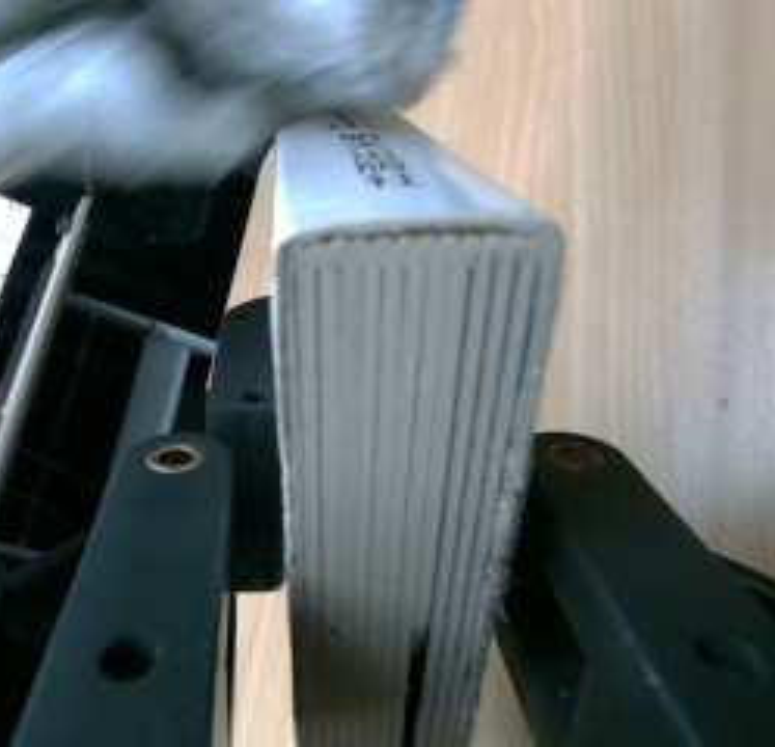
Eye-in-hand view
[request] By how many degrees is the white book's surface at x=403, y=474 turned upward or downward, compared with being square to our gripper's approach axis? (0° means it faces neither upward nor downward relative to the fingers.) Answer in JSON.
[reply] {"direction": "down", "degrees": 9}
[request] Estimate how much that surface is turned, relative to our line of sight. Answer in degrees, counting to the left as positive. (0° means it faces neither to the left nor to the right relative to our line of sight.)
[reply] -8
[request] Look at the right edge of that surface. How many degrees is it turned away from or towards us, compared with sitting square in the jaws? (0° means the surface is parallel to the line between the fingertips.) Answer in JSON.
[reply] {"direction": "towards", "degrees": 2}
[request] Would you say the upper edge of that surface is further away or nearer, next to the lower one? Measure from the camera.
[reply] nearer
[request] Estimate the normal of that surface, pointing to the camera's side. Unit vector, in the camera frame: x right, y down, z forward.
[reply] (0.10, 0.45, -0.89)
